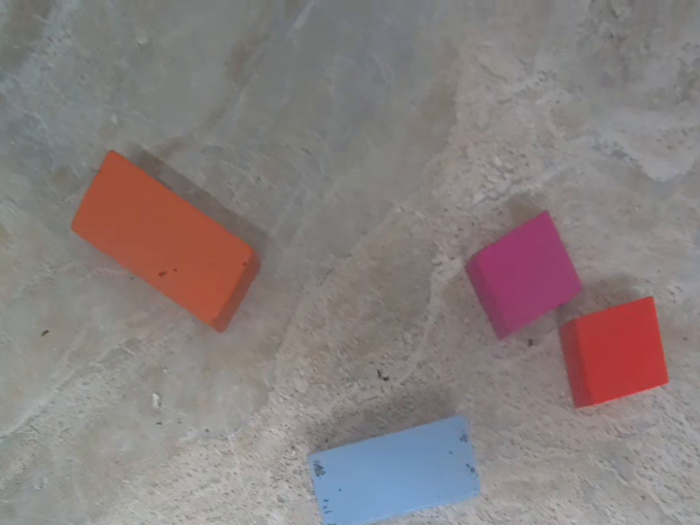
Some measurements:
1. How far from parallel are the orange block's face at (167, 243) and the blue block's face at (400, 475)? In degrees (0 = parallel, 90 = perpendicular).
2°
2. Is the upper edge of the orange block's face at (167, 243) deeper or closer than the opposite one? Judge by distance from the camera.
deeper
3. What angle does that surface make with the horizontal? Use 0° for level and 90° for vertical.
1°
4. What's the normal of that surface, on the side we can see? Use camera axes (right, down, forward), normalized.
[0.01, -0.28, -0.96]
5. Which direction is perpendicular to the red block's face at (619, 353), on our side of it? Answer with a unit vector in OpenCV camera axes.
[0.01, -0.29, -0.96]
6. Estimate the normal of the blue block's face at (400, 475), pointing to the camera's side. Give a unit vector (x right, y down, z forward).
[0.00, -0.31, -0.95]
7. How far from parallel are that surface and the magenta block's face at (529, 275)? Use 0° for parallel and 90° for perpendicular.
1°
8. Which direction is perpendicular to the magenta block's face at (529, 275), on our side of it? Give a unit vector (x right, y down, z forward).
[0.01, -0.28, -0.96]
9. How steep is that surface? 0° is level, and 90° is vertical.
1°
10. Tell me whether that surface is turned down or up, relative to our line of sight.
up
